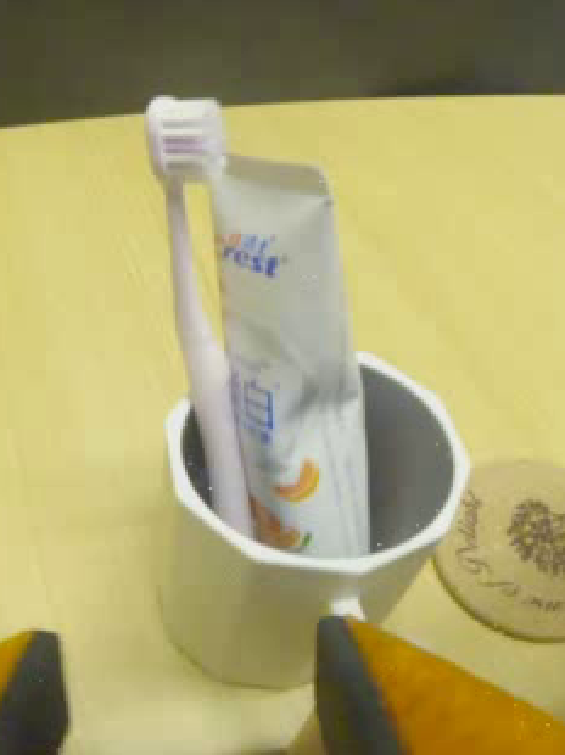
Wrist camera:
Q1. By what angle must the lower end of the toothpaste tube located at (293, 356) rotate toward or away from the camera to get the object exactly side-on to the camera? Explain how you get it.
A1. Ends: lower (319, 560); upper (260, 152)
Axis, upper to lower (right, down, forward): [0.12, 0.88, 0.46]
Result: turn it 29 degrees toward the camera

